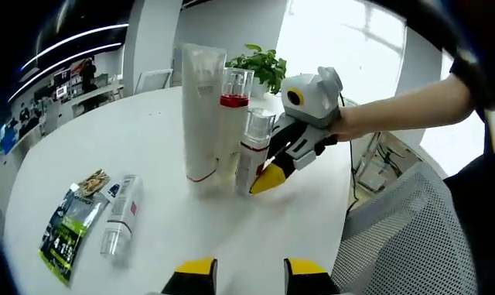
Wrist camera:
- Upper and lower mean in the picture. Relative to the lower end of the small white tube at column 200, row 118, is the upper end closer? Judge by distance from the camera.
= Yes
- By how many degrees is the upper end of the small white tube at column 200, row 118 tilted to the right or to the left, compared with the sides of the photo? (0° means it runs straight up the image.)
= 2 degrees right
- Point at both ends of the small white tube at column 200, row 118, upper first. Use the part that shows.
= column 206, row 44 and column 201, row 195
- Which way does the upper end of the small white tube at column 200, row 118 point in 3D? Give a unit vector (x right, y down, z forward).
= x=0.14, y=-0.89, z=-0.43
